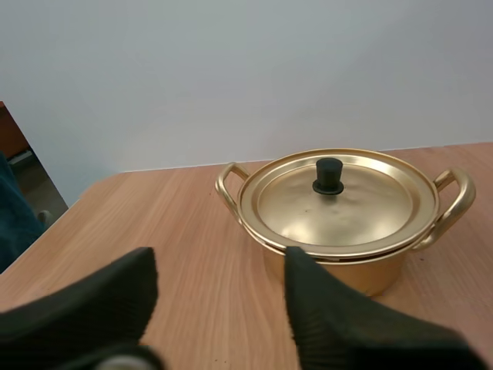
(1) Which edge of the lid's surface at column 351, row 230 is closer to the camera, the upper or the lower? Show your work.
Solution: Normal (right, down, forward): (-0.17, -0.85, -0.49)
Result: lower
